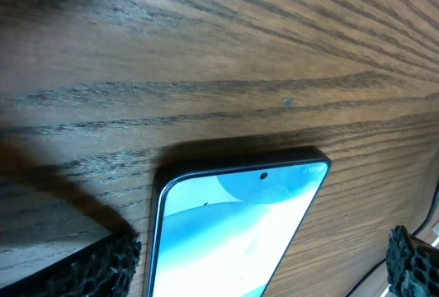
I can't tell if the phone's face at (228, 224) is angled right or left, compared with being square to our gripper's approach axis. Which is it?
Right
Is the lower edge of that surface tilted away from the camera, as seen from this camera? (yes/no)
Yes
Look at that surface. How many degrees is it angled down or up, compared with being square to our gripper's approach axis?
Down by 15 degrees
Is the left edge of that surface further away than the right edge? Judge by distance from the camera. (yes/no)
No
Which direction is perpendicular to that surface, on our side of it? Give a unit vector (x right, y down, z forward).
[0.36, 0.58, -0.73]
